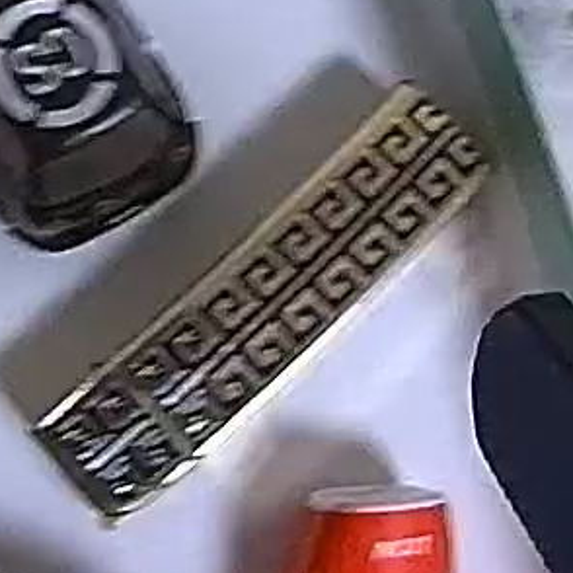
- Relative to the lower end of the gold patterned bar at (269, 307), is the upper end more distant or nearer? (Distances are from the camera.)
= more distant
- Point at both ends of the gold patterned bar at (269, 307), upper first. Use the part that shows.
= (449, 113) and (78, 490)
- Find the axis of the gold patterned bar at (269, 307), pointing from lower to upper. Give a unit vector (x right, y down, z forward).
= [0.68, -0.71, 0.18]
